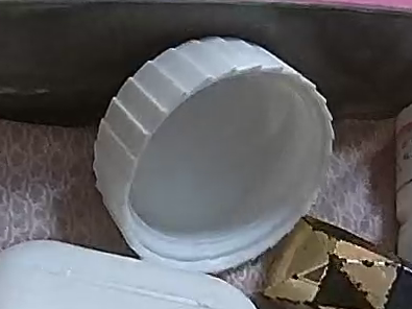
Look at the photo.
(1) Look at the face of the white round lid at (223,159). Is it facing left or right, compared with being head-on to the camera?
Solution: Right
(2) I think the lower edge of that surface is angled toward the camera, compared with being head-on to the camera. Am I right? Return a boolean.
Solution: False
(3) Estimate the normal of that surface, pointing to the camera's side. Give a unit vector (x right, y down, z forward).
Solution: x=0.25, y=0.55, z=-0.80
